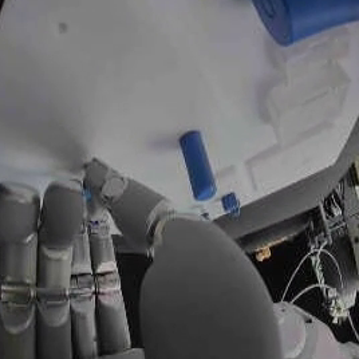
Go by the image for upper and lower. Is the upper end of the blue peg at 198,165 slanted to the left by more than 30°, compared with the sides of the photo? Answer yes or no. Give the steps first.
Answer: Ends: upper 187,132; lower 207,200
Result: No.
